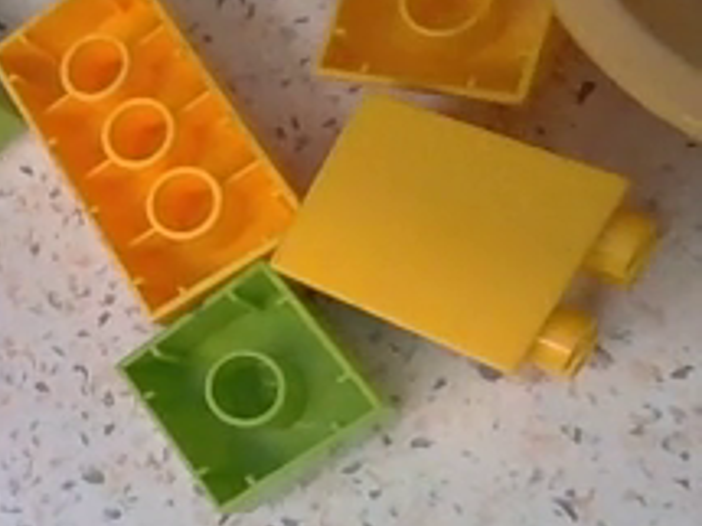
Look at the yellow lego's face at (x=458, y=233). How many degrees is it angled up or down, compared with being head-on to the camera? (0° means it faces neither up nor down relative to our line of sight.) Up by 9°
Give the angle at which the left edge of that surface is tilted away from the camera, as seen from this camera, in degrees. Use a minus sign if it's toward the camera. 7
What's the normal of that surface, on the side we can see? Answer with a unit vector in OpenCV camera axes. x=-0.19, y=-0.13, z=-0.97
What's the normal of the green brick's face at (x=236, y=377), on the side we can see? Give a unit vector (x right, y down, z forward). x=-0.08, y=-0.20, z=-0.98
